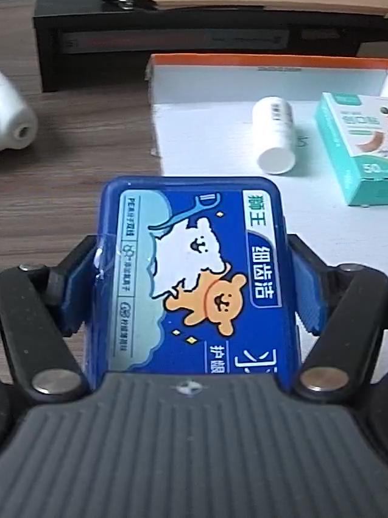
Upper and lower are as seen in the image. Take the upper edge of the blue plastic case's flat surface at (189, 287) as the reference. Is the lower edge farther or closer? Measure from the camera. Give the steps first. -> Normal (right, down, forward): x=0.03, y=-0.39, z=-0.92
Result: closer
